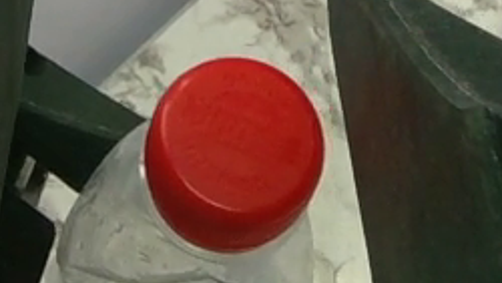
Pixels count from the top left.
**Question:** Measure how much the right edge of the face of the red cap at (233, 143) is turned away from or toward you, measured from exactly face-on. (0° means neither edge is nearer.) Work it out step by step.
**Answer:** Normal (right, down, forward): (0.02, -0.47, -0.88)
Result: 0°.

